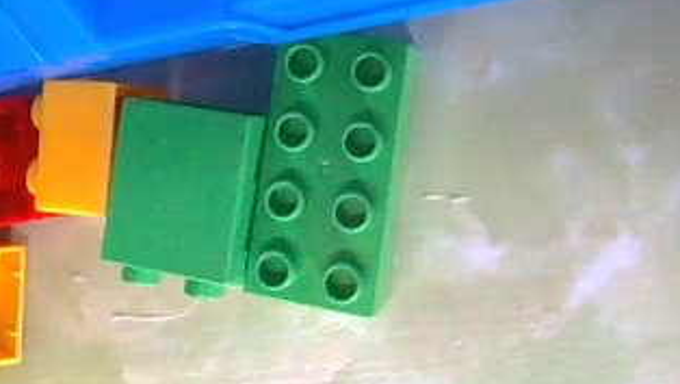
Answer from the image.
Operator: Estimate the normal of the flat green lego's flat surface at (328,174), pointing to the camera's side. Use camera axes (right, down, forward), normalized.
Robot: x=-0.20, y=0.09, z=-0.98
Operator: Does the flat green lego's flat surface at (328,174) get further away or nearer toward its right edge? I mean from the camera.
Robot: nearer
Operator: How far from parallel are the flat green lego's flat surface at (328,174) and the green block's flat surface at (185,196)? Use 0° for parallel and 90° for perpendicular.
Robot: 1 deg
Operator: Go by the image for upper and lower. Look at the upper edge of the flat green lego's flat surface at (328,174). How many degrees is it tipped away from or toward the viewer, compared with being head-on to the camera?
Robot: 4 deg toward
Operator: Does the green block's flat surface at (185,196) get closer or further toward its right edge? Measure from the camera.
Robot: closer
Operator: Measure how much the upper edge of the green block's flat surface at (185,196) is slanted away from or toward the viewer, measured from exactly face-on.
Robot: 6 deg toward
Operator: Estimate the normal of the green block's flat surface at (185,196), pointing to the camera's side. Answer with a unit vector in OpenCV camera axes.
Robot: x=-0.20, y=0.09, z=-0.97
